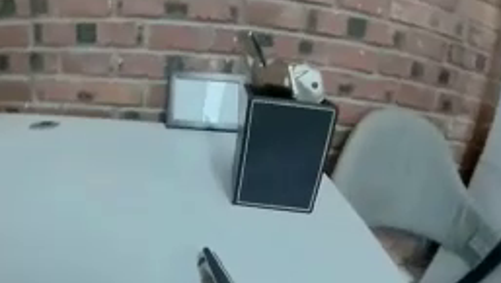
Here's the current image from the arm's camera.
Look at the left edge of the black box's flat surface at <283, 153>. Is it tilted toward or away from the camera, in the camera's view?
toward the camera
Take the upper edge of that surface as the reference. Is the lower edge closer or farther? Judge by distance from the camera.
farther
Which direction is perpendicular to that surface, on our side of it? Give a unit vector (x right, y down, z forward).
(0.09, 0.32, -0.94)
